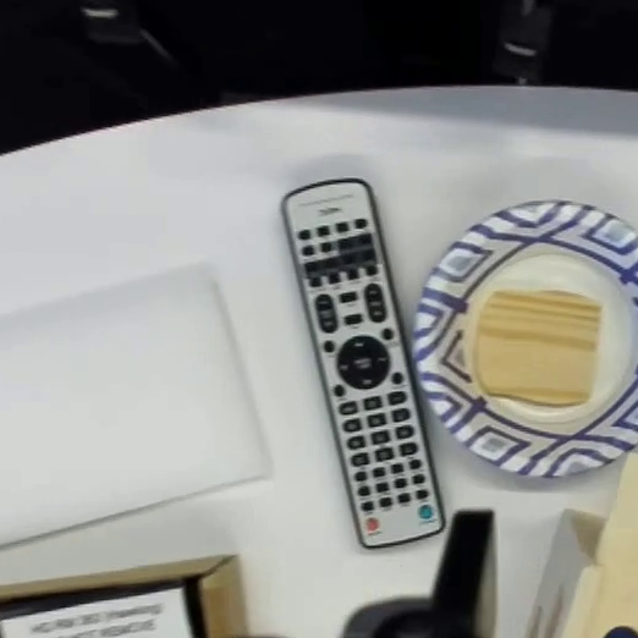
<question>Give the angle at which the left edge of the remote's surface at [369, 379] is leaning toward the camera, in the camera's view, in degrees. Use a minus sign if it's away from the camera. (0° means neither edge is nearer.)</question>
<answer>-9</answer>
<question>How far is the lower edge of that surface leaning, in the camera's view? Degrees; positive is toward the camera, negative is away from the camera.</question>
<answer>0</answer>
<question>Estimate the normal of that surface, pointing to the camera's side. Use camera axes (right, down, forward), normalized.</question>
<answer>(-0.20, -0.06, -0.98)</answer>
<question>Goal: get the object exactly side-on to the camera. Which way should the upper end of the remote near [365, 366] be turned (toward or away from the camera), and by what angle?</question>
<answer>turn it 3 degrees toward the camera</answer>
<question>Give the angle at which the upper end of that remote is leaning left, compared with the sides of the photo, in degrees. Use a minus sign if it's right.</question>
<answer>14</answer>
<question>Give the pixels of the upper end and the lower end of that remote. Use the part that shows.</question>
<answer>[320, 182] and [408, 541]</answer>
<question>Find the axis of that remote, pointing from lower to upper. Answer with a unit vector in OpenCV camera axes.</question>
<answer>(-0.22, -0.97, 0.10)</answer>
